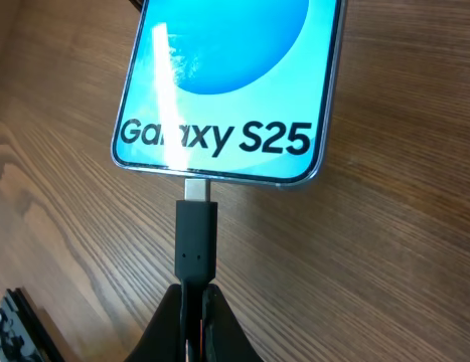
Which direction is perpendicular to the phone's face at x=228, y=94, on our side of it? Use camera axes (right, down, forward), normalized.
x=-0.34, y=-0.20, z=-0.92
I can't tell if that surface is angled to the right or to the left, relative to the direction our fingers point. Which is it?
To the left
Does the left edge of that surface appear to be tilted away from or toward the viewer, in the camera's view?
Away from the viewer
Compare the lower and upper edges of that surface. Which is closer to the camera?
The lower edge
